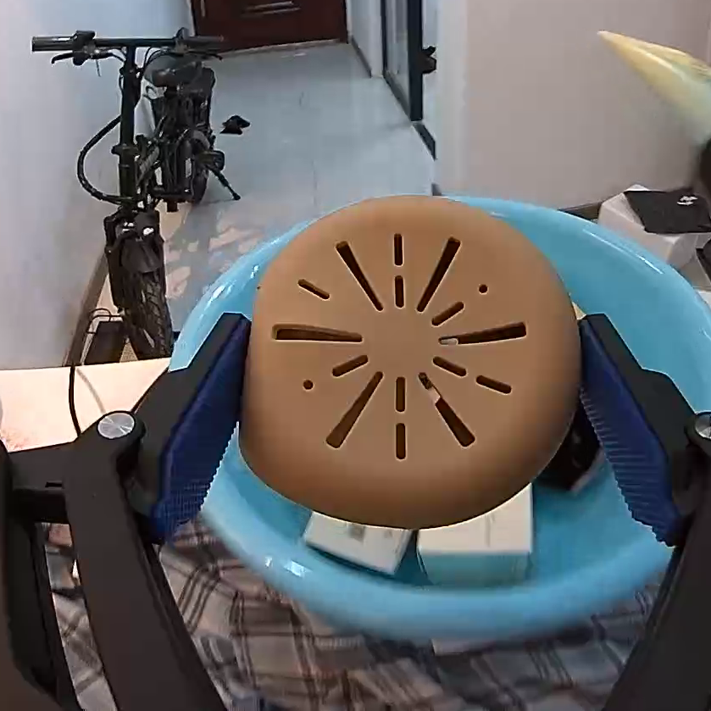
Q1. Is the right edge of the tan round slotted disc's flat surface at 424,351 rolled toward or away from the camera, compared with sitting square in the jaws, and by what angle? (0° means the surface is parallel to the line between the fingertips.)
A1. 1° toward the camera

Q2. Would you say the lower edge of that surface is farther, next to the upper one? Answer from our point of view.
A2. no

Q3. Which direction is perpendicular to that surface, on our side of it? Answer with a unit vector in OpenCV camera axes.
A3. x=-0.10, y=-0.33, z=-0.94

